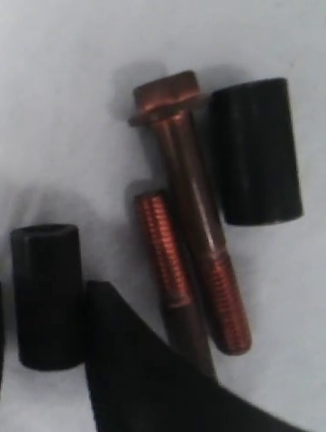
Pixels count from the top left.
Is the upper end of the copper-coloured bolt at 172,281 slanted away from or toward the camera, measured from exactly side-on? toward
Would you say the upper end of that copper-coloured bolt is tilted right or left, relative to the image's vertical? left
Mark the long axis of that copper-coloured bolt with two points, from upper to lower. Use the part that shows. 147,193 and 200,379
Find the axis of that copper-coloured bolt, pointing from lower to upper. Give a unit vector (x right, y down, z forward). x=-0.25, y=-0.95, z=-0.17
